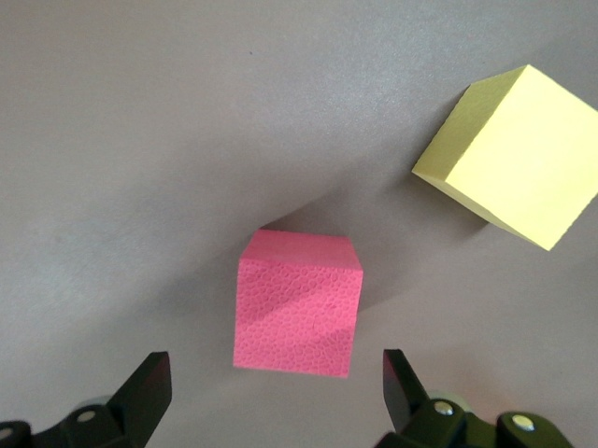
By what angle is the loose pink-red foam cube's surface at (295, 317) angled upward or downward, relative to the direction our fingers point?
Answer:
down by 7°
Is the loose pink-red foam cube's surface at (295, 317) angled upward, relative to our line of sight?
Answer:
no
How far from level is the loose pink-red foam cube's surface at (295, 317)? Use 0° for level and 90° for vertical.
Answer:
0°
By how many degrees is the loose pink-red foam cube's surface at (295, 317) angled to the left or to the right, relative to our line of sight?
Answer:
left by 2°
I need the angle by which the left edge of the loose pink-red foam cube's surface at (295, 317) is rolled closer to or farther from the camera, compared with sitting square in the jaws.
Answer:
farther by 2°
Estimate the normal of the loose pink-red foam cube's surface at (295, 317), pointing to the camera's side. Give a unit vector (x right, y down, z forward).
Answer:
[-0.03, 0.23, -0.97]
